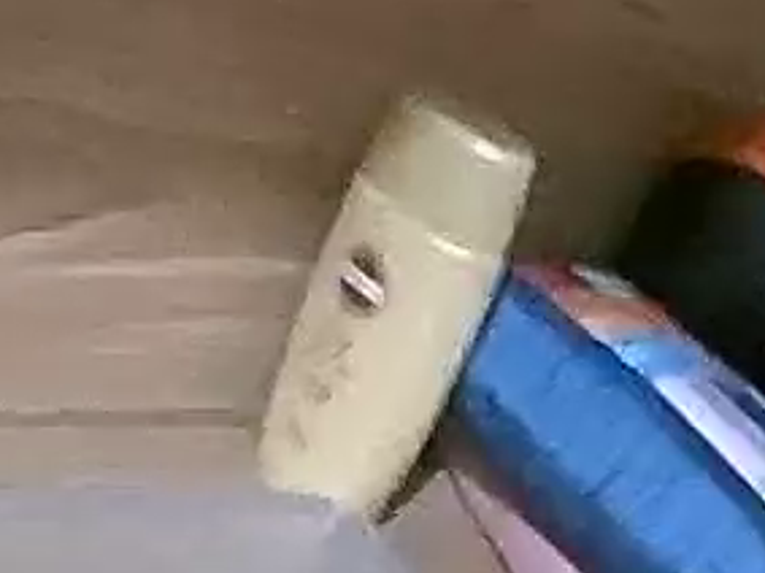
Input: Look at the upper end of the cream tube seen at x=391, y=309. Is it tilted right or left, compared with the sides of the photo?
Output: Right.
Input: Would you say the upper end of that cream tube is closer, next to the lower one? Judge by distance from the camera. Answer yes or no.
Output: Yes.
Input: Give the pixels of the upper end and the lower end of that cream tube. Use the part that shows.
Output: x=472, y=111 and x=308, y=507
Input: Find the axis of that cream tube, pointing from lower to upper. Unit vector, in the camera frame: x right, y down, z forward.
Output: (0.36, -0.87, -0.34)
